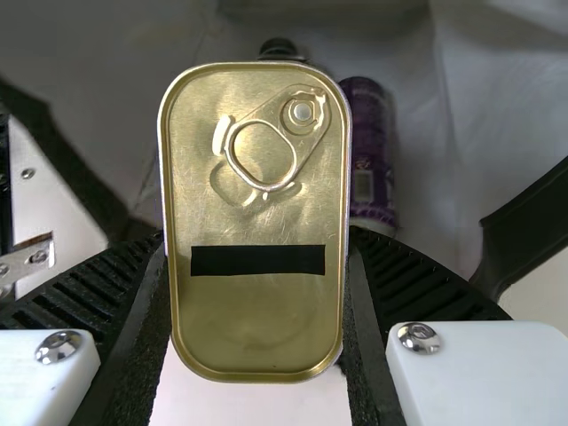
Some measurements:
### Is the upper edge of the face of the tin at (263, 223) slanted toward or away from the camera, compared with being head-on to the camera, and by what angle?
12° toward the camera

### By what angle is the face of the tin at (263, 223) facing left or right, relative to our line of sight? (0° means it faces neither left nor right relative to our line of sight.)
4° left

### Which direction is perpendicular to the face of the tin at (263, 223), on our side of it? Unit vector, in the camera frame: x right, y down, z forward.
[0.00, 0.17, -0.98]

